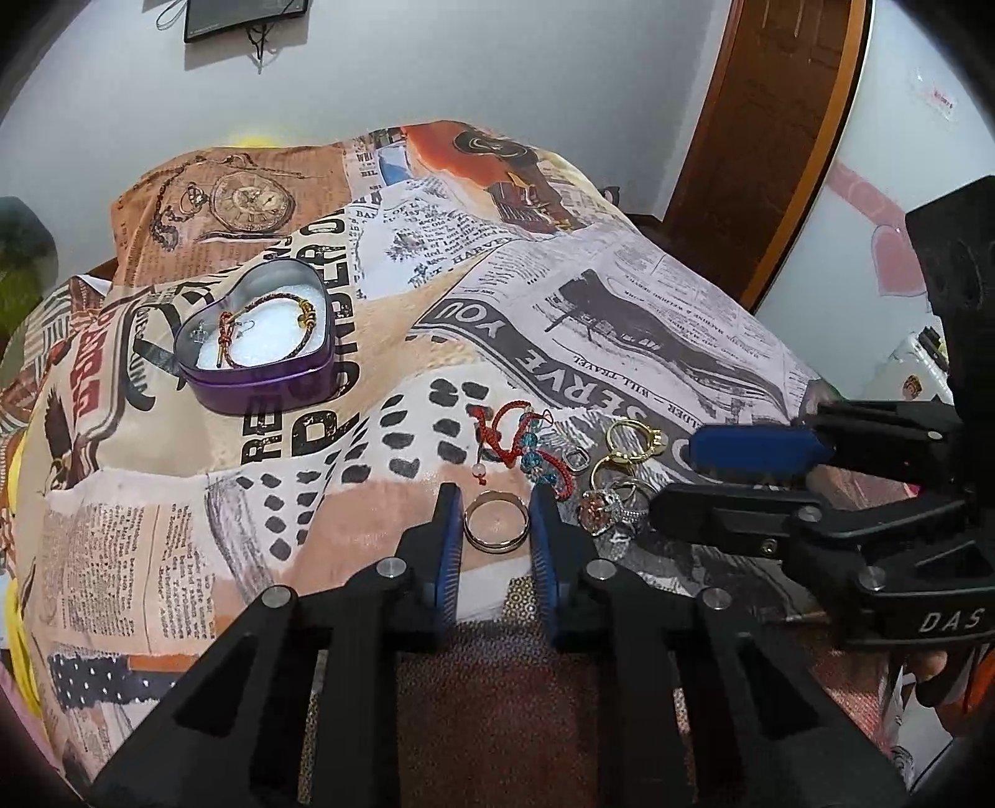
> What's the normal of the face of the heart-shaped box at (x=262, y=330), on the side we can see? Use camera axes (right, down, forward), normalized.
[0.21, -0.52, -0.83]
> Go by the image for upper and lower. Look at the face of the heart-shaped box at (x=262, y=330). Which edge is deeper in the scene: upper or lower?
Upper
